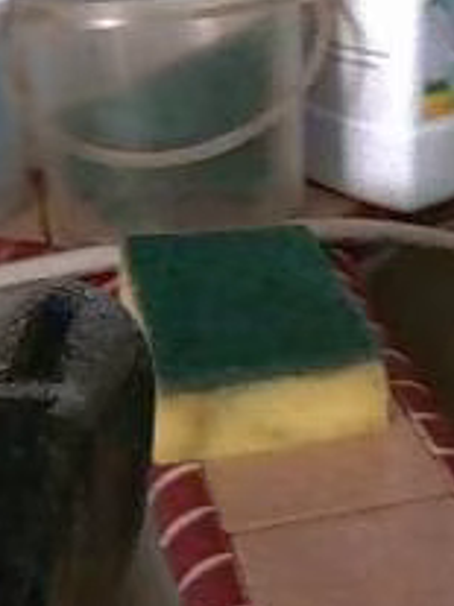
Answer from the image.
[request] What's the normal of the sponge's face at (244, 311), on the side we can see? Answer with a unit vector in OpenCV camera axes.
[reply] [-0.04, -0.86, -0.52]
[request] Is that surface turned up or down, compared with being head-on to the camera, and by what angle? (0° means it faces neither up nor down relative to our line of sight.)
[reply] 58 deg up.
